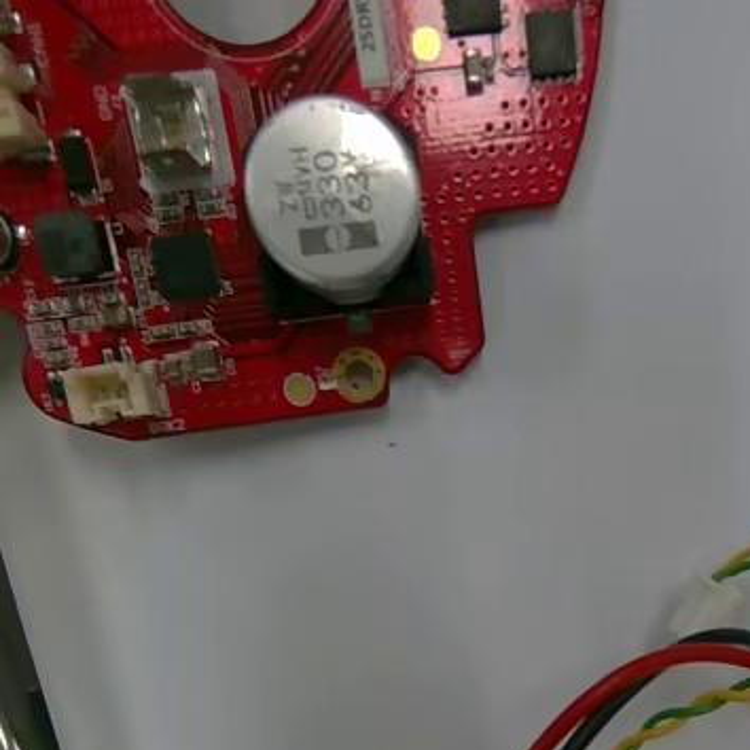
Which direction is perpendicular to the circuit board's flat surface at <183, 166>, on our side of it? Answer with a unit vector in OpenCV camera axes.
[-0.02, -0.03, -1.00]
